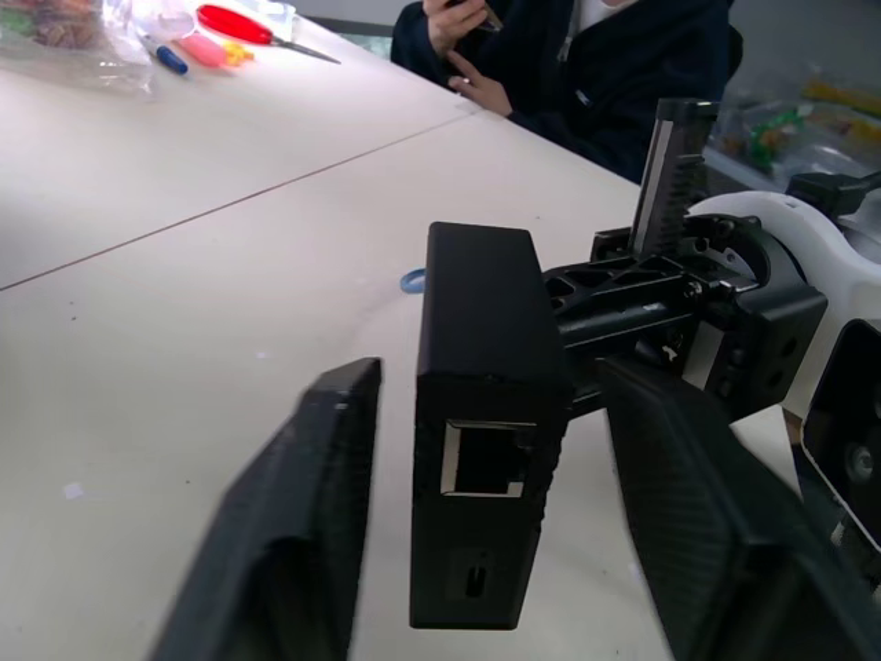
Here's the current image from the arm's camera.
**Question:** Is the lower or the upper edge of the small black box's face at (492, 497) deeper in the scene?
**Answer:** The lower edge

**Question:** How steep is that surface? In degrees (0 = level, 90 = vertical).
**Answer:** 78 degrees

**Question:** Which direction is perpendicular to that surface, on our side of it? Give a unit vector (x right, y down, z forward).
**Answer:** (0.01, 0.44, -0.90)

